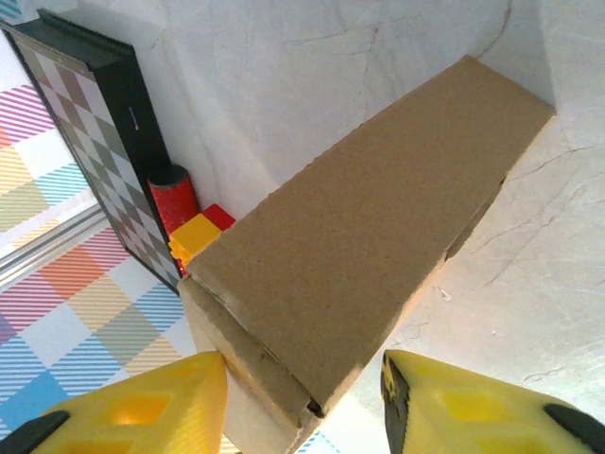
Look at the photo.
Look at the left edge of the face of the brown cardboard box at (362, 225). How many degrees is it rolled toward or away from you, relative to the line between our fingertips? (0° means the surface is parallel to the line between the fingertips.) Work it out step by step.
Normal (right, down, forward): (0.14, -0.54, -0.83)
Line between the fingertips: (1.00, -0.01, 0.00)
Result: 8 degrees toward.
